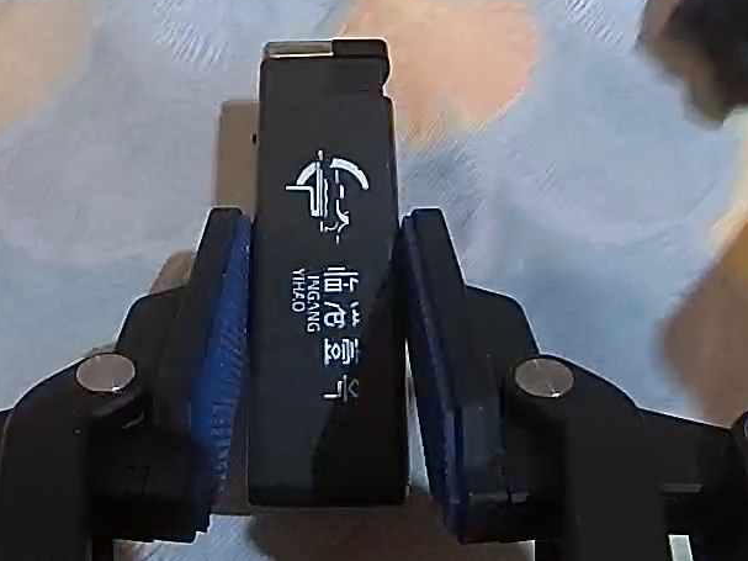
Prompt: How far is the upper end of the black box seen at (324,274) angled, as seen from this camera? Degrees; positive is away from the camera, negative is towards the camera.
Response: 18

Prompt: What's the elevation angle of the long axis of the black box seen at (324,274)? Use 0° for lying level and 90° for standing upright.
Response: 3°.

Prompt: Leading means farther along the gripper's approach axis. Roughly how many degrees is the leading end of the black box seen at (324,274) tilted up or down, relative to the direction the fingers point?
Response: 40° up.

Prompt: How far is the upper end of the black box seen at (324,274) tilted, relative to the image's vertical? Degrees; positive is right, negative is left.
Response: 2

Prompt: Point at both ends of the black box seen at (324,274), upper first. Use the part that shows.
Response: (333,41) and (314,505)

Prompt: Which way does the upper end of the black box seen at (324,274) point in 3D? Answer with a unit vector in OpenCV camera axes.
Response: [0.01, -0.96, 0.27]

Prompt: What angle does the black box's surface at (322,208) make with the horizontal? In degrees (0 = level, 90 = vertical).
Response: 2°.

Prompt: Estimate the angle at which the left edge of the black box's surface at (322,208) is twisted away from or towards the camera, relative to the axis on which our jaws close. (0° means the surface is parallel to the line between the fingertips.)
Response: 2° away.

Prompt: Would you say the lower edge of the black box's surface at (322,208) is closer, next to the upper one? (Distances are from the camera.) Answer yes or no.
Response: Yes.

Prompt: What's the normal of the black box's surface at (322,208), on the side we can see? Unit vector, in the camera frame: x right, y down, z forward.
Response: [0.05, -0.30, -0.95]

